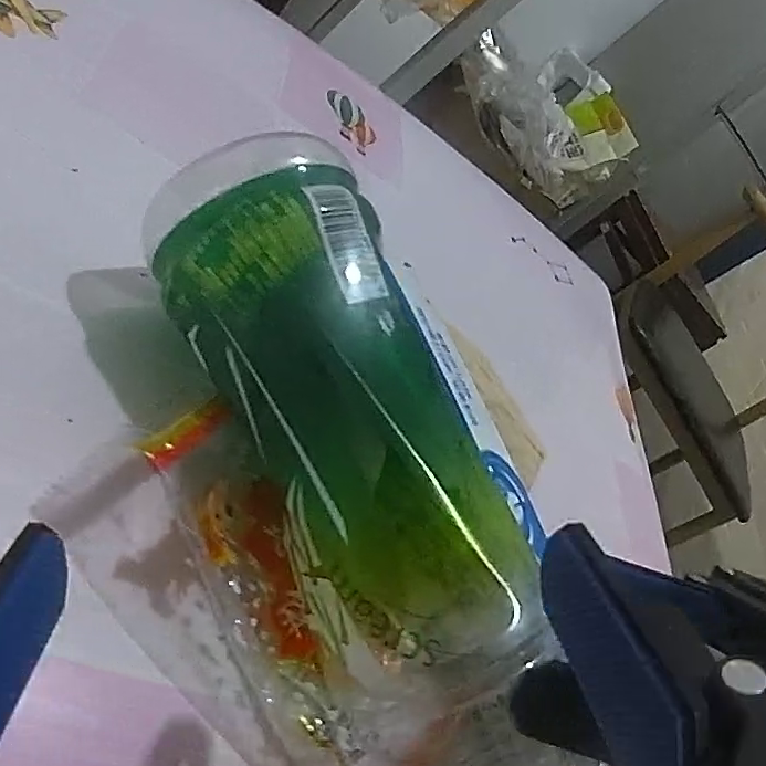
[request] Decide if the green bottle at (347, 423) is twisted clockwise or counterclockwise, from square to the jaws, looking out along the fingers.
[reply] Counterclockwise
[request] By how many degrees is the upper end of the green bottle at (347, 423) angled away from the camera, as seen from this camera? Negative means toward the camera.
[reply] 8
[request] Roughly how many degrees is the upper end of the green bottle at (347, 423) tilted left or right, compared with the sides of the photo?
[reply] 25 deg left
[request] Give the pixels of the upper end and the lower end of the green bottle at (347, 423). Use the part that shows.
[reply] (216, 150) and (475, 695)
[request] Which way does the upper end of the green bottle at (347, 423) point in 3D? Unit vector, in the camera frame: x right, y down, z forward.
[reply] (-0.44, -0.89, 0.14)
